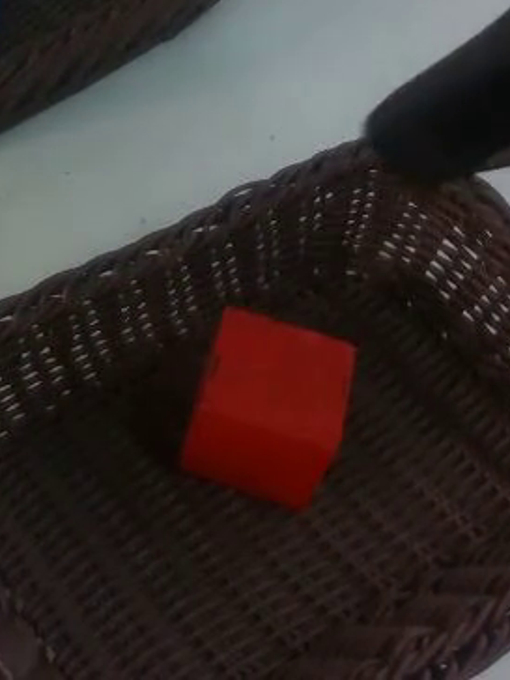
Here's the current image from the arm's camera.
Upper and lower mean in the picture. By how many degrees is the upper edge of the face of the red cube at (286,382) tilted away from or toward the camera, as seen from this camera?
Away from the camera by 32°.
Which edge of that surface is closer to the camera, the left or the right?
The left edge.
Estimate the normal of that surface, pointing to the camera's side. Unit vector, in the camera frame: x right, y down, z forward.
x=0.23, y=-0.54, z=-0.81
